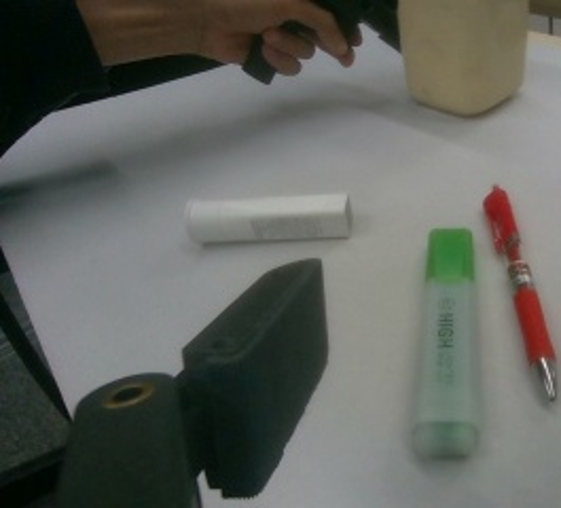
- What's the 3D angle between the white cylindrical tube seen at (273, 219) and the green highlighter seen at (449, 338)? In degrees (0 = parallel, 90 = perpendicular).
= 86 degrees.
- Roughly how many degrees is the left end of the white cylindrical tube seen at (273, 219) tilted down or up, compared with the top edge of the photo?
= Down by 3 degrees.
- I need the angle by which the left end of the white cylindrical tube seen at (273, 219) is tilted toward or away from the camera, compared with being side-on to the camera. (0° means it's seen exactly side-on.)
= Away by 19 degrees.
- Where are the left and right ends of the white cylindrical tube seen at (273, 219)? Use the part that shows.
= (186, 224) and (350, 215)
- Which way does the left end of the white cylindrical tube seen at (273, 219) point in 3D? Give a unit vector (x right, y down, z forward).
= [-0.95, 0.05, 0.31]
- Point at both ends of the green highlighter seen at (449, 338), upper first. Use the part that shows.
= (450, 229) and (447, 457)
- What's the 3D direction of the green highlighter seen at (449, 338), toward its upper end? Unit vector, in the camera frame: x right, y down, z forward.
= [0.27, -0.65, 0.71]
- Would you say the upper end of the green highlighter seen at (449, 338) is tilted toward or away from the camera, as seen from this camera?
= Away.
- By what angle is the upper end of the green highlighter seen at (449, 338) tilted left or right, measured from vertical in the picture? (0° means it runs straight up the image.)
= Right by 1 degree.
